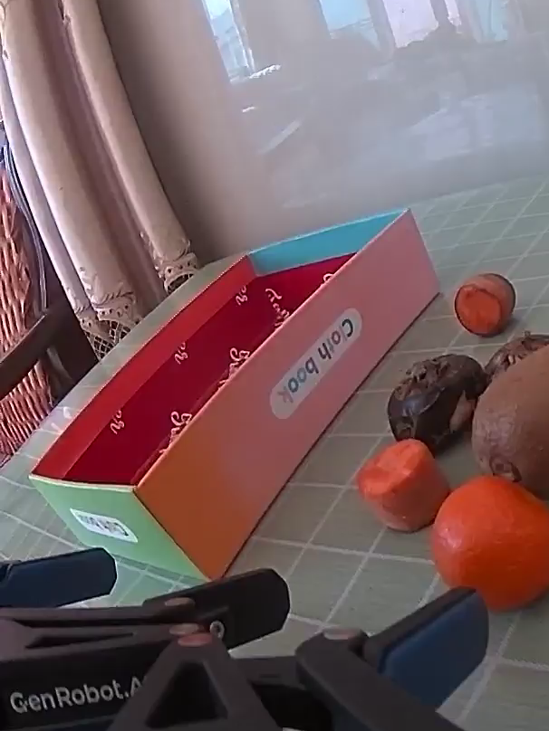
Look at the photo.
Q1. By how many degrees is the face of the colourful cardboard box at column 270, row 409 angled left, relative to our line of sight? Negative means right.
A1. -39

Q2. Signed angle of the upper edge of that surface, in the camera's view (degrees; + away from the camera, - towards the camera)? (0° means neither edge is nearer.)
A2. 1

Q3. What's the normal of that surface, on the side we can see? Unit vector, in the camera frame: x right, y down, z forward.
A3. [0.63, -0.05, -0.78]

